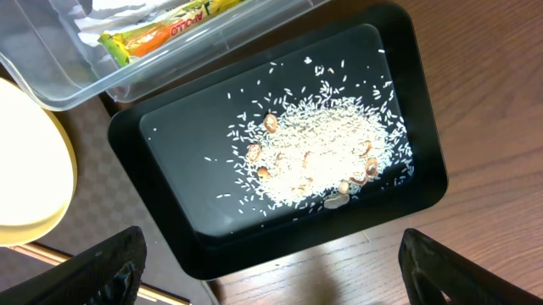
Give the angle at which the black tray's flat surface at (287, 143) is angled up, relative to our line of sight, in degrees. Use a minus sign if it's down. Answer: -14
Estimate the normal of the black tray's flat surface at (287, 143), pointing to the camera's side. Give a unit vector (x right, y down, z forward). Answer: (-0.01, 0.28, -0.96)
